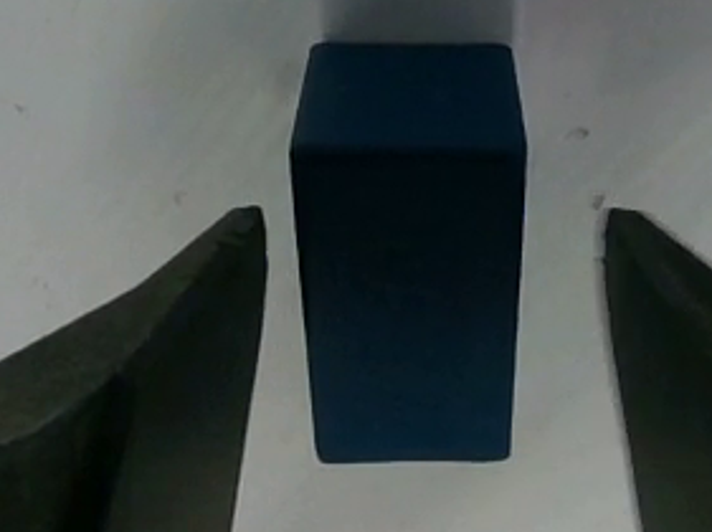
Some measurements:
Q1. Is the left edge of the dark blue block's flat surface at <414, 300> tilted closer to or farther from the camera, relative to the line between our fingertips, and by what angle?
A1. 1 deg closer to the camera.

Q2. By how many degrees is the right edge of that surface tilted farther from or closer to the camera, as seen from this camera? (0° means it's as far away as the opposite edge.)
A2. 1 deg closer to the camera.

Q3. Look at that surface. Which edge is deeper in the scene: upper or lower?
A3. The lower edge.

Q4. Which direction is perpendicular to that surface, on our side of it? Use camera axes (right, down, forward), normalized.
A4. x=-0.06, y=0.61, z=-0.79

